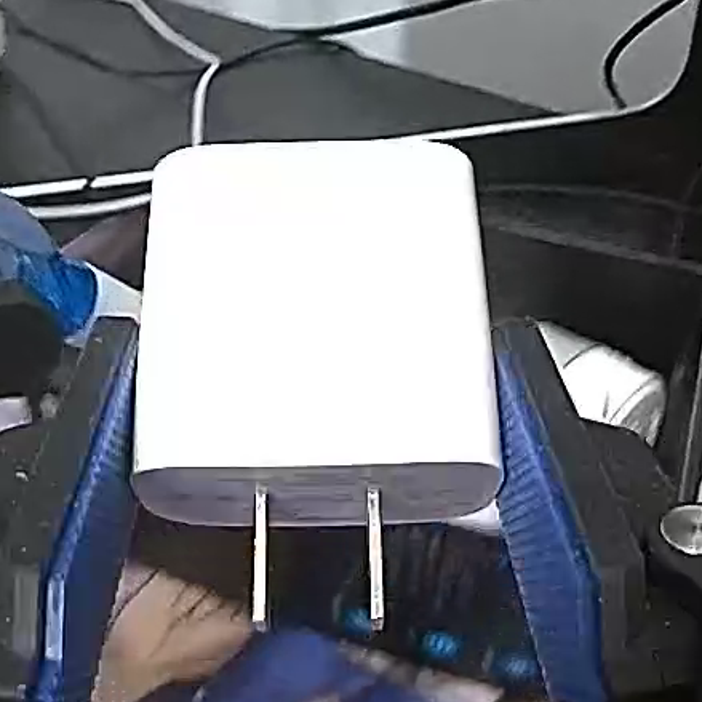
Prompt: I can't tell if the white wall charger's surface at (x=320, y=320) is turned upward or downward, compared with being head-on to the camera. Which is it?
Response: up

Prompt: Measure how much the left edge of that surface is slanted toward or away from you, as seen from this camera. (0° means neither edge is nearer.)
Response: 3 deg away

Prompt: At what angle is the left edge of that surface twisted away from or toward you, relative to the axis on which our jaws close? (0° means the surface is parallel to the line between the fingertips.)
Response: 3 deg away

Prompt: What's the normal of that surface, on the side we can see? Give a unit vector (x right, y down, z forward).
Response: x=-0.03, y=-0.43, z=-0.90

